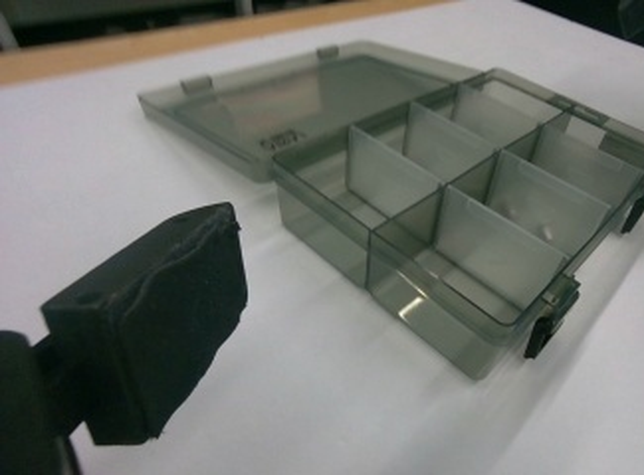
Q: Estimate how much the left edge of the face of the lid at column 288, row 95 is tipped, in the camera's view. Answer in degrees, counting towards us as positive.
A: 3
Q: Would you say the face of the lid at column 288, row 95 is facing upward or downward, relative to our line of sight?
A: upward
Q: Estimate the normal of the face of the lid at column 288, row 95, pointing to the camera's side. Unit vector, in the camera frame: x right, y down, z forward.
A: x=0.03, y=-0.72, z=-0.69
